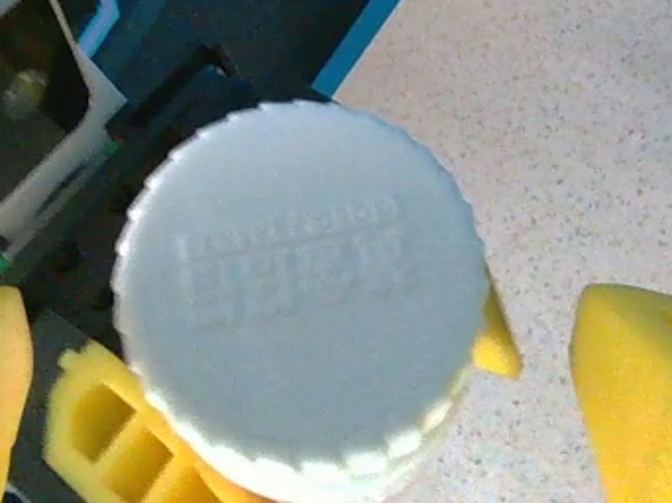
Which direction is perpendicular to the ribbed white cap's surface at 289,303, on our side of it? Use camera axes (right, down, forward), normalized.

(0.04, -0.31, -0.95)

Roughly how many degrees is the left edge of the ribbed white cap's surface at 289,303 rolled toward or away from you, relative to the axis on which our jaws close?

0 degrees.

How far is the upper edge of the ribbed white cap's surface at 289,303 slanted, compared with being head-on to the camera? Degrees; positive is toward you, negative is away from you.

-14

